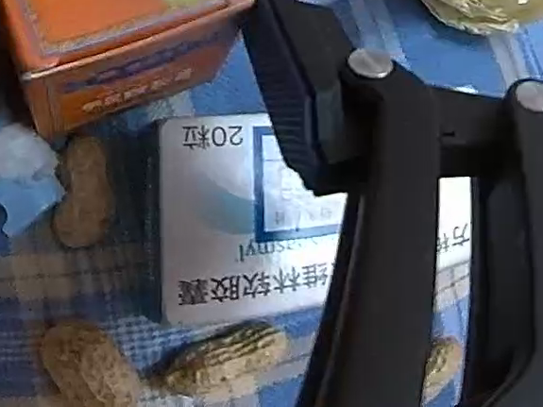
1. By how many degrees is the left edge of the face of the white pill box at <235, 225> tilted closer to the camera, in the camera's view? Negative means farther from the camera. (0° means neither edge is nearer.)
18
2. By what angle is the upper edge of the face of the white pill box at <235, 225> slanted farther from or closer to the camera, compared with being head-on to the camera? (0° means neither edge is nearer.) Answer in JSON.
{"direction": "farther", "degrees": 1}
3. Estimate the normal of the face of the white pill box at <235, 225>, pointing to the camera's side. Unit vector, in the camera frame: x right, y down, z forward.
(0.37, -0.05, -0.93)
